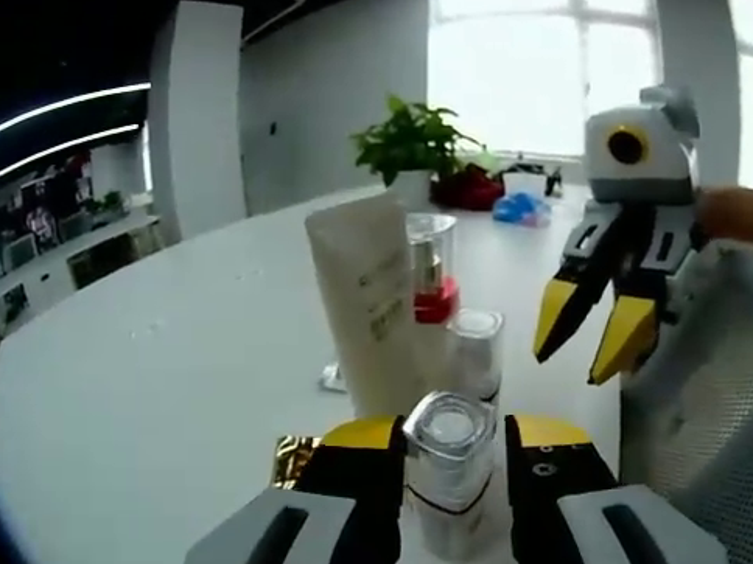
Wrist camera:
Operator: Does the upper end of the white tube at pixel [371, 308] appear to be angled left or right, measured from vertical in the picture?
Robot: left
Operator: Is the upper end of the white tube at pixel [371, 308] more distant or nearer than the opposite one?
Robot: nearer
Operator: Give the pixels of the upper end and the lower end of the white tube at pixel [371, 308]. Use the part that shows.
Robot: [356, 198] and [392, 416]
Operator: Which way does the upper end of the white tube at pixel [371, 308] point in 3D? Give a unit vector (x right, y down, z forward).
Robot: [-0.13, -0.94, -0.30]
